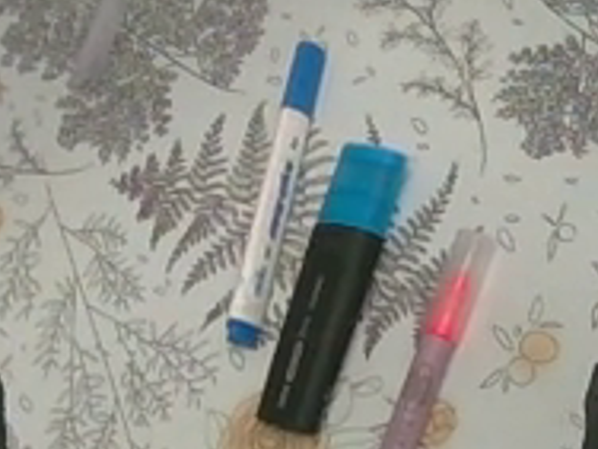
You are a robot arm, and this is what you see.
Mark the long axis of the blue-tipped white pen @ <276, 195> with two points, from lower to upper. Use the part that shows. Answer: <240, 347> and <313, 42>
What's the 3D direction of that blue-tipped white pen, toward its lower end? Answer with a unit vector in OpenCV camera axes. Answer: (-0.21, 0.91, -0.37)
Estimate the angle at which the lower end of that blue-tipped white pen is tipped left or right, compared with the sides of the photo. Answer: left by 13 degrees
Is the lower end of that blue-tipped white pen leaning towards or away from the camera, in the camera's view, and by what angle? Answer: towards by 23 degrees
